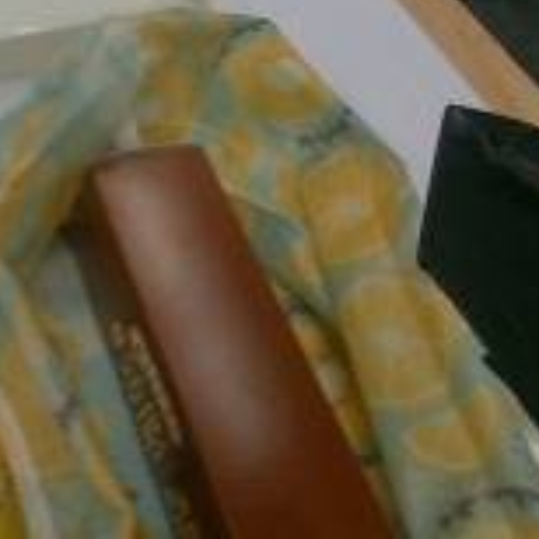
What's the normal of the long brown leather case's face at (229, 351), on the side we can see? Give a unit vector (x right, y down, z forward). x=0.37, y=-0.45, z=-0.81
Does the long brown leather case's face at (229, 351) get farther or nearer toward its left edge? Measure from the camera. nearer
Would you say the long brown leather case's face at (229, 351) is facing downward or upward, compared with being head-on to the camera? up
